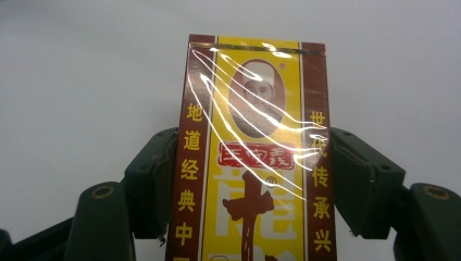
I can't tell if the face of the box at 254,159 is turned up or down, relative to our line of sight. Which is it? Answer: Up.
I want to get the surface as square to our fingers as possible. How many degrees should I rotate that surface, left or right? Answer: 0 degrees.
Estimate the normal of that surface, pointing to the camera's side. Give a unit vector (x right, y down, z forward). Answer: [0.02, -0.28, -0.96]
